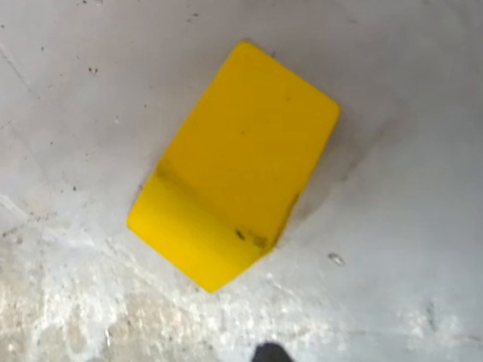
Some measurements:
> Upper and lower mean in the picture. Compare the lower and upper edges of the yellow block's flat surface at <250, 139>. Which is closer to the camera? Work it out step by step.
Normal (right, down, forward): (0.27, -0.39, -0.88)
Result: the lower edge
